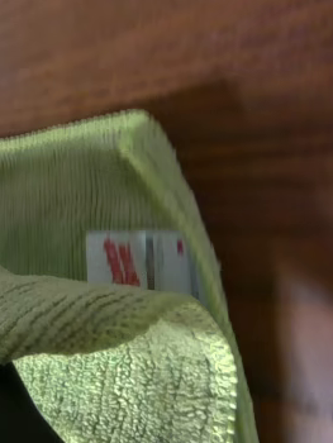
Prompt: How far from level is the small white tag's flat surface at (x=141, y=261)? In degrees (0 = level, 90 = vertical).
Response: 5°

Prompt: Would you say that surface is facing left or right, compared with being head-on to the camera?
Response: left

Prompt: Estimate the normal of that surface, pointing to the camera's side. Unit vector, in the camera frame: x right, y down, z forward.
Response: [-0.39, -0.07, -0.92]

